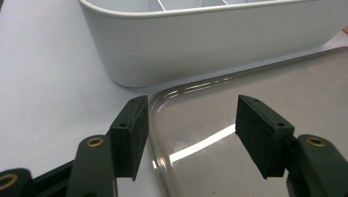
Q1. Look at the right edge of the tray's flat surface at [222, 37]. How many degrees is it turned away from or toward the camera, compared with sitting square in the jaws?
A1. Away by 20°

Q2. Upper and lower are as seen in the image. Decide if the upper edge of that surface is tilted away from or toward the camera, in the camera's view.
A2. Toward

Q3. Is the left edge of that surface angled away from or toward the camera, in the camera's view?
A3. Toward

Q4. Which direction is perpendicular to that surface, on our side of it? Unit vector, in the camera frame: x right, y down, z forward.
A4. [0.35, 0.84, -0.42]

